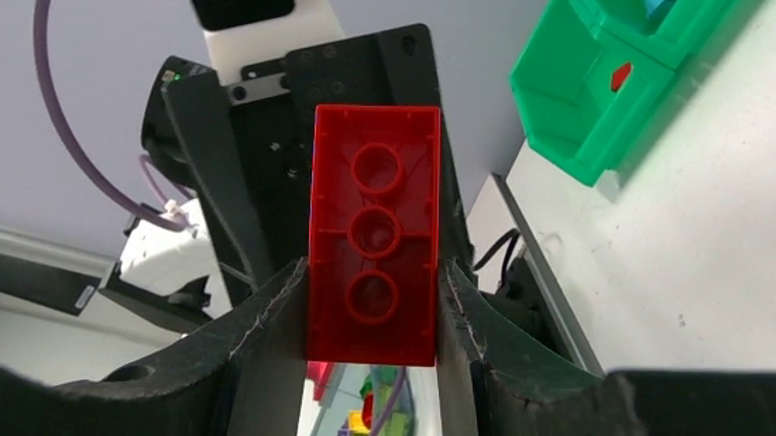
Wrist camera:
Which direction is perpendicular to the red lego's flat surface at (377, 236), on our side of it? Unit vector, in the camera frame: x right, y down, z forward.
x=-0.03, y=-0.12, z=-0.99
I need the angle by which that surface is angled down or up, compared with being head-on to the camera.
5 degrees up
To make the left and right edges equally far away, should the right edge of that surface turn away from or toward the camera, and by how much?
turn it 3 degrees away from the camera
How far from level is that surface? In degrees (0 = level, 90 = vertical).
76 degrees
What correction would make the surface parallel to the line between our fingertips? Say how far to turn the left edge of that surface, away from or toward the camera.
0 degrees
